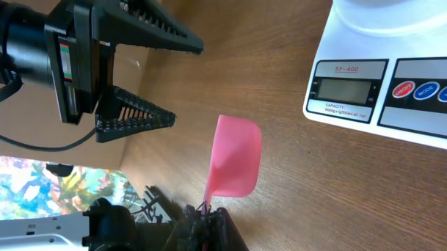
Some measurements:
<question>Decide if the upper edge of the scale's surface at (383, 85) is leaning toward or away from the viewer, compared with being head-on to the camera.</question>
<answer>away</answer>
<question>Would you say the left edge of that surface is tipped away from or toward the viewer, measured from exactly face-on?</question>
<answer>away</answer>
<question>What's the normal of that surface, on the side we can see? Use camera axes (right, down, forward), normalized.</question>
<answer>x=-0.81, y=-0.09, z=-0.58</answer>
